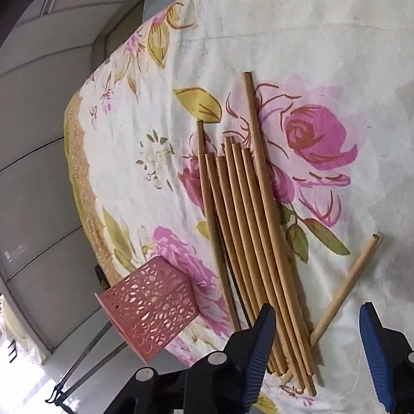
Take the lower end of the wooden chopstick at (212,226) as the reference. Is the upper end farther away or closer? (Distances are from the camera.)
Closer.
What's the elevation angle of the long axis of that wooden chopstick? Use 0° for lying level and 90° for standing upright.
0°.
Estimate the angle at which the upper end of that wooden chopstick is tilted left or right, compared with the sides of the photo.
11° left.
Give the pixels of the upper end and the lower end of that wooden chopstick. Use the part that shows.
(198,120) and (238,330)
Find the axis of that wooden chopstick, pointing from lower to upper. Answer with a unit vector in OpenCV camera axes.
x=-0.17, y=-0.91, z=-0.37
